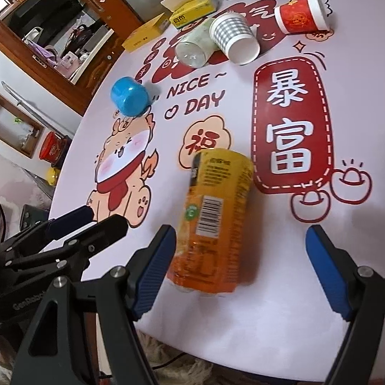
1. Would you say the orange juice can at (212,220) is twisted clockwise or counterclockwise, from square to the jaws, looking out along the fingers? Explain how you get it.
Ends: upper (224,149); lower (202,291)
Axis, lower to upper (right, down, forward): x=0.20, y=-0.94, z=0.26
Fingers: x=0.21, y=-0.35, z=0.91
Result: Clockwise
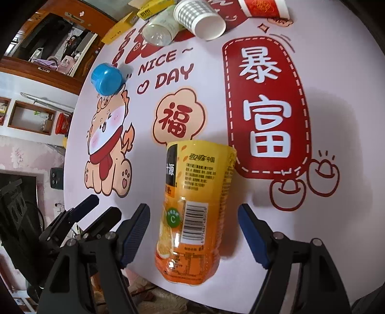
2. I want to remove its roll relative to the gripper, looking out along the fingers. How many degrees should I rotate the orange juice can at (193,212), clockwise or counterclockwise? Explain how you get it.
Ends: upper (201,140); lower (185,283)
Axis, lower to upper (right, down, forward): x=0.11, y=-0.99, z=0.10
Fingers: x=0.01, y=-0.19, z=0.98
Result: Turn it counterclockwise by 6°
